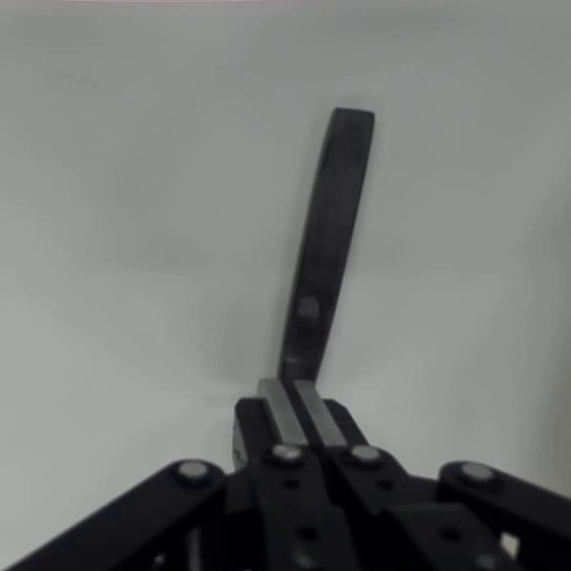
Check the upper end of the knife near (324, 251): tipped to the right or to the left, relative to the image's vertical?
Right
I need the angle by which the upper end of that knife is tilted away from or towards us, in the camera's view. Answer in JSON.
{"direction": "towards", "degrees": 5}
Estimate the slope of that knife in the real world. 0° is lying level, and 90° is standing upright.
1°
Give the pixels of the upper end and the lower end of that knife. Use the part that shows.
(355, 109) and (295, 383)
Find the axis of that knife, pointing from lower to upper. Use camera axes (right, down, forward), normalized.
x=0.19, y=-0.97, z=-0.15
